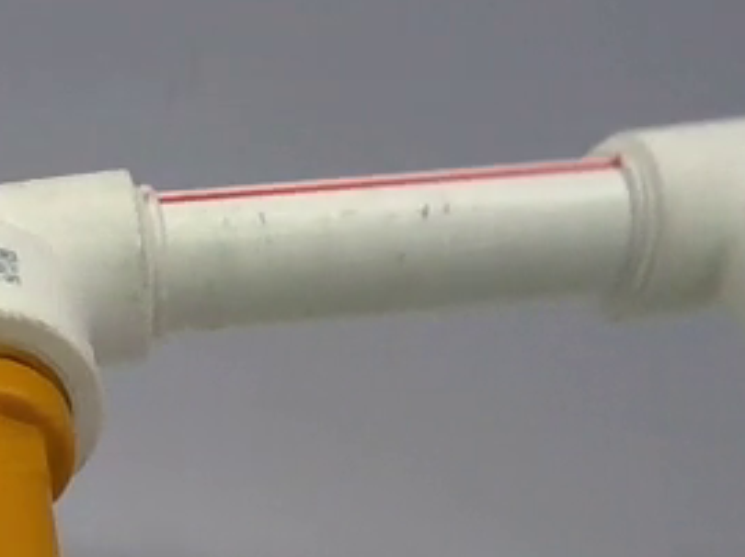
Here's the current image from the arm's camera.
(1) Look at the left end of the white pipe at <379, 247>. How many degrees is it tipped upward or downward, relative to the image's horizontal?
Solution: Downward by 5°
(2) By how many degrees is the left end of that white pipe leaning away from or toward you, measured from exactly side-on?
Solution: Toward me by 20°
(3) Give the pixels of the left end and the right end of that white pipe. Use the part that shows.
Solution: <154, 268> and <630, 225>
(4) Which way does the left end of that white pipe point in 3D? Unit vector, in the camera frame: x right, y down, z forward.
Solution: (-0.95, 0.05, -0.32)
